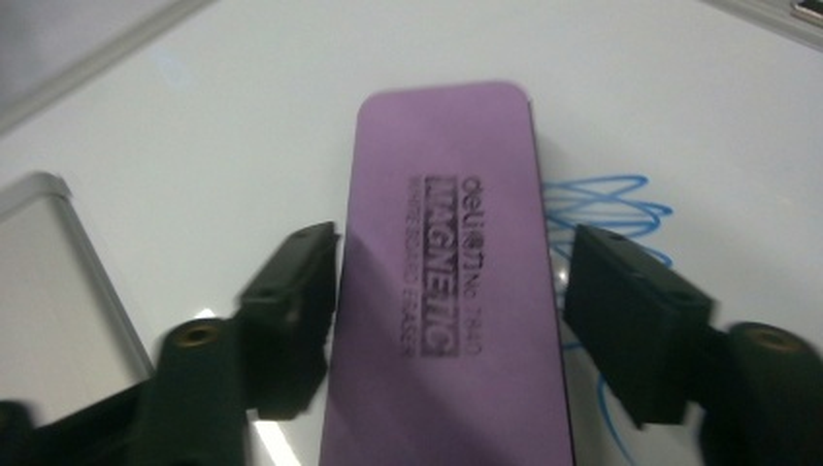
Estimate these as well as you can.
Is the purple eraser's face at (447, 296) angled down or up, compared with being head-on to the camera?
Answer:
Up
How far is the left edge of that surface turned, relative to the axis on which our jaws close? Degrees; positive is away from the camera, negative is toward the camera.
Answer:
5
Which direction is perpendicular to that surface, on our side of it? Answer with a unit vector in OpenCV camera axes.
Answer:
(-0.08, -0.41, -0.91)
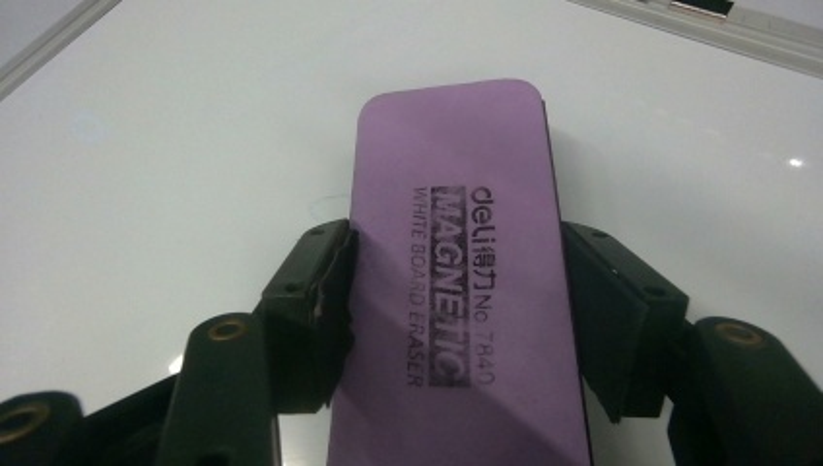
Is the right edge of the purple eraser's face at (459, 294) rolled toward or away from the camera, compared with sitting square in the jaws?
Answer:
Toward
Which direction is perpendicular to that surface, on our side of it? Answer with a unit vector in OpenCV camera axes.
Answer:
(-0.17, -0.34, -0.93)
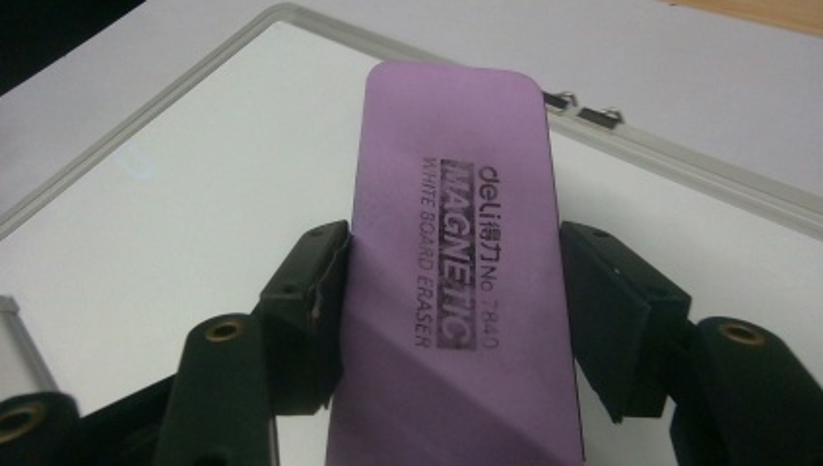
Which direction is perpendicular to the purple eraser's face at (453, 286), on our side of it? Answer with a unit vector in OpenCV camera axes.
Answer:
(0.03, -0.40, -0.92)
